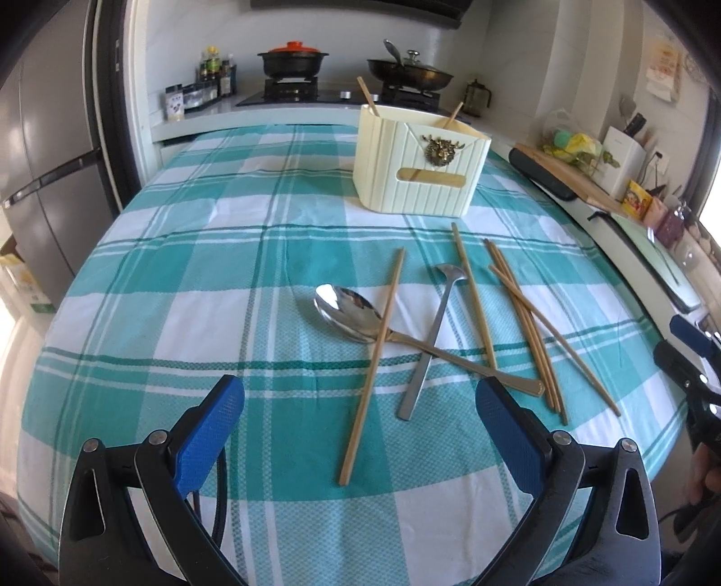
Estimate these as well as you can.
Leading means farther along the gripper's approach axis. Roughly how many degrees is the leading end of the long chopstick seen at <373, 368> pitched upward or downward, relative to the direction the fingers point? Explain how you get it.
Ends: upper <402, 247>; lower <340, 485>
Axis, lower to upper (right, down, forward): (0.24, -0.69, 0.68)
Fingers: (-0.02, -0.25, 0.97)
Result: 32 degrees upward
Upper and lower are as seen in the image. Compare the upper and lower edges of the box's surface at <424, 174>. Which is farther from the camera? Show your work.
Normal (right, down, forward): (0.15, 0.73, -0.66)
Result: the lower edge
